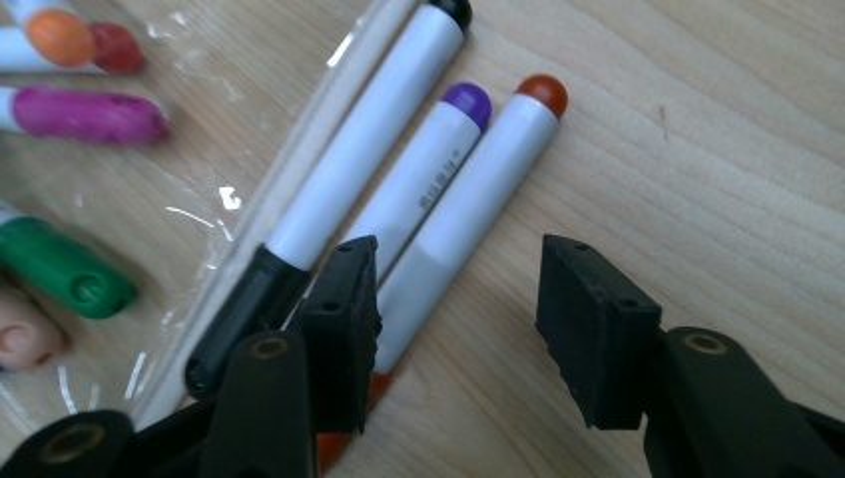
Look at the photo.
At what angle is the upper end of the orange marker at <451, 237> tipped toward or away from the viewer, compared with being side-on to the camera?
3 degrees away from the viewer
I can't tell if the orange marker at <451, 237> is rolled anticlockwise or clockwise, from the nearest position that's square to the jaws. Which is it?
clockwise
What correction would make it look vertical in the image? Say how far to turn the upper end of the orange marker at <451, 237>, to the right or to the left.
turn it 32 degrees to the left
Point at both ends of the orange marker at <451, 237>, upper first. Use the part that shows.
<551, 76> and <355, 392>
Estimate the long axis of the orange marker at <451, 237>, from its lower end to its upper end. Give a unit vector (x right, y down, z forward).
[0.53, -0.85, 0.00]
